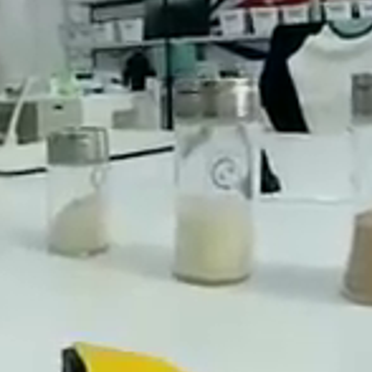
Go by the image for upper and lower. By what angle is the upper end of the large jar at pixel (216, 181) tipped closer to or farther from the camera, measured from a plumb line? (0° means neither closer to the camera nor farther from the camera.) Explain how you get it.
Ends: upper (211, 79); lower (215, 284)
Axis, lower to upper (right, down, forward): [-0.04, -0.98, -0.20]
Up: [-0.01, -0.98, -0.18]
Result: Closer by 1°.
